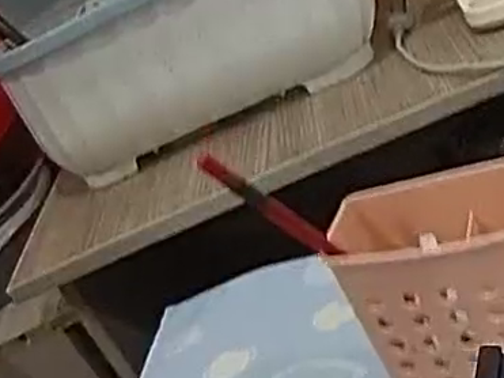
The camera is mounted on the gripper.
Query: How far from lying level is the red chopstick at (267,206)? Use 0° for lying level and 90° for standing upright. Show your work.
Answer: Ends: right (339,256); left (197,155)
Axis, left to right (right, down, forward): x=0.76, y=0.53, z=0.38
Up: x=-0.43, y=-0.82, z=-0.37
Result: 65 degrees
